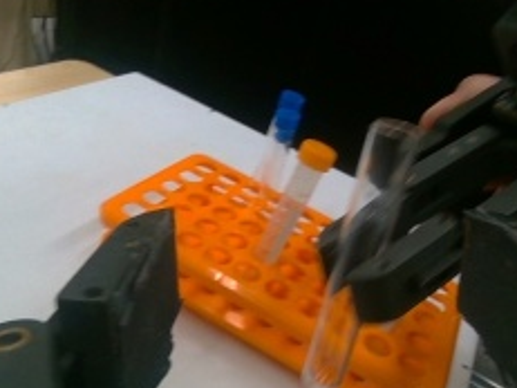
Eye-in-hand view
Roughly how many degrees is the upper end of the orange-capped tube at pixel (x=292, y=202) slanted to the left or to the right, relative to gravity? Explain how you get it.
Ends: upper (x=322, y=142); lower (x=264, y=260)
Axis, lower to upper (right, down, forward): (0.37, -0.82, -0.45)
Up: (0.24, -0.82, -0.52)
Result: 7 degrees right.
